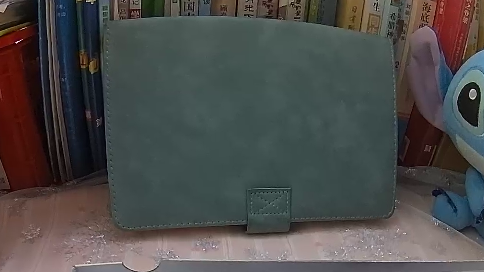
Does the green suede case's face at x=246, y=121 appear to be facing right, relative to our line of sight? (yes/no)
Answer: Yes.
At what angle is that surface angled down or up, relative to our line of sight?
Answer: 5° up.
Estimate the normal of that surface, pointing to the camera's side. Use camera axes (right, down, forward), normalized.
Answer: [0.20, -0.04, -0.98]
